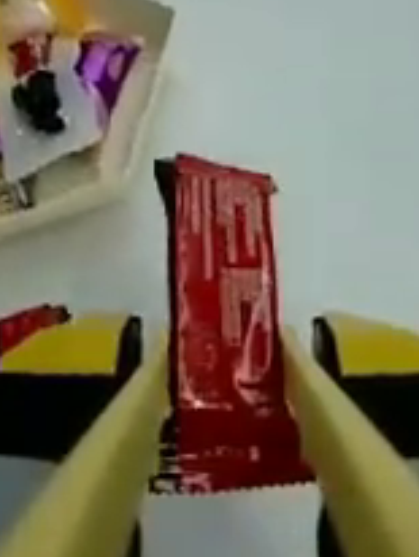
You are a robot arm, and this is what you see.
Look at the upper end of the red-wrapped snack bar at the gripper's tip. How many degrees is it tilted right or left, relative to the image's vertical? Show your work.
Ends: upper x=213, y=155; lower x=237, y=490
Result: 4° left.
